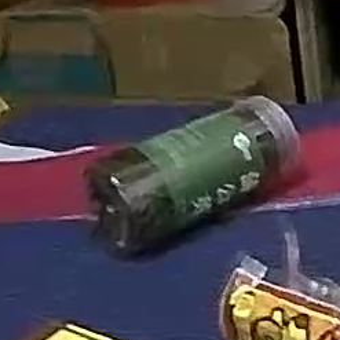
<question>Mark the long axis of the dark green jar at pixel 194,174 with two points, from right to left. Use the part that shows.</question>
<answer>294,123 and 95,226</answer>
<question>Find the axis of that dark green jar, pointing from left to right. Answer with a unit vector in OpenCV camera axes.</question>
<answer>(0.78, -0.39, 0.49)</answer>
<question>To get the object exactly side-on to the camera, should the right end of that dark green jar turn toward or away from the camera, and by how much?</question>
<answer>turn it 31 degrees toward the camera</answer>
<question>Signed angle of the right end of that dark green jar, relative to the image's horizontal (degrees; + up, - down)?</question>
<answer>27</answer>
